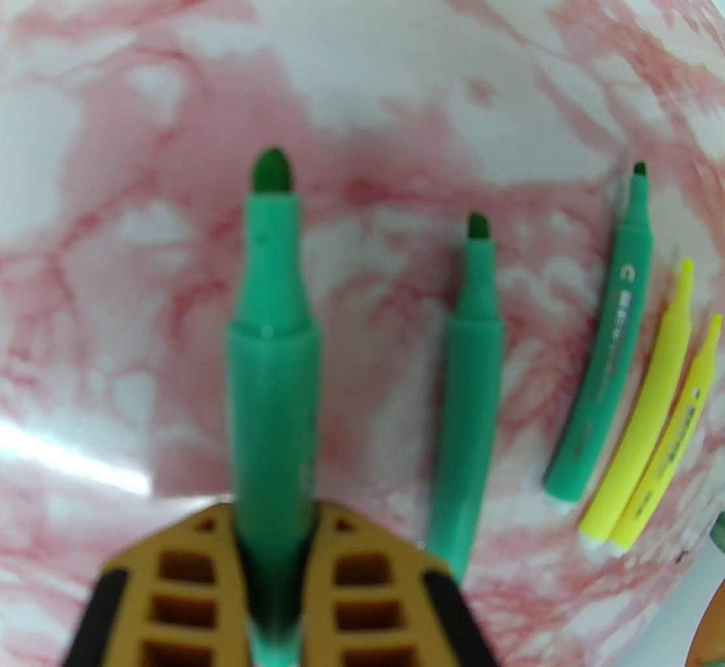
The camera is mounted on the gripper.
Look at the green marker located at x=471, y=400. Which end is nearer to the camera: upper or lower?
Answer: The upper end.
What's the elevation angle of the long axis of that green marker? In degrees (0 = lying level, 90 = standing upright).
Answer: 2°.
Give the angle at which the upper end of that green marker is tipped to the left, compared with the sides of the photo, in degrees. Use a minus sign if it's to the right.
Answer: -6
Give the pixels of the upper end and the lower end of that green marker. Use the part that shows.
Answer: x=476, y=213 and x=440, y=580
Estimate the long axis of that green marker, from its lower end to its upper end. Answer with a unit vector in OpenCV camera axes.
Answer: [0.00, -0.99, -0.16]
